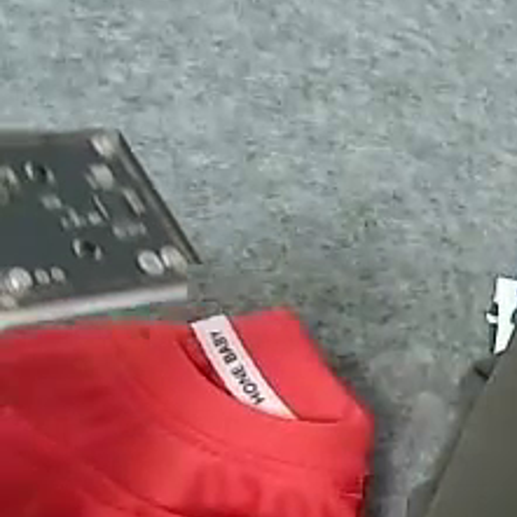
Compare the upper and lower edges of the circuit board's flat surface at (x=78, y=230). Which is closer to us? Lower.
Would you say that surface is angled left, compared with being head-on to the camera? No.
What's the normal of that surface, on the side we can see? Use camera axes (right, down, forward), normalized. [0.23, -0.60, -0.77]
